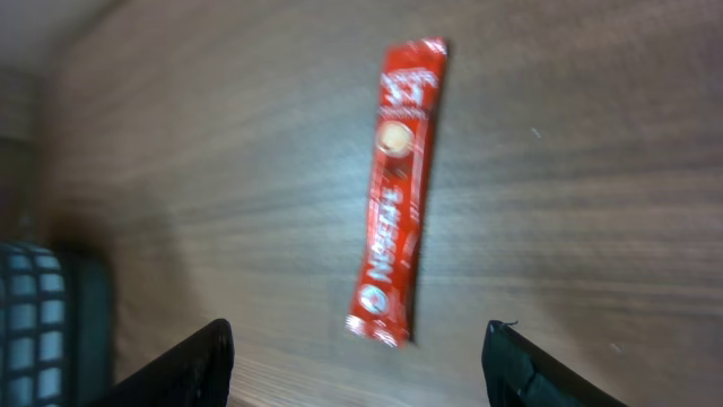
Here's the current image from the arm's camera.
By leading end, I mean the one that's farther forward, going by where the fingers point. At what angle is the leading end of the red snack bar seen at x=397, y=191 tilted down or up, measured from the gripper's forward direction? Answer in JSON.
{"direction": "up", "degrees": 66}
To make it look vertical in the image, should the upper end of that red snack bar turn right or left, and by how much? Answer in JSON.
{"turn": "left", "degrees": 8}
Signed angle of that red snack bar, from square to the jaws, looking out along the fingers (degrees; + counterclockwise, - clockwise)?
-8
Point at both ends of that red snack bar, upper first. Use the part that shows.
x=418, y=35 and x=376, y=342
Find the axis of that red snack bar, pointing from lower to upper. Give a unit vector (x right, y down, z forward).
[0.14, -0.99, -0.01]
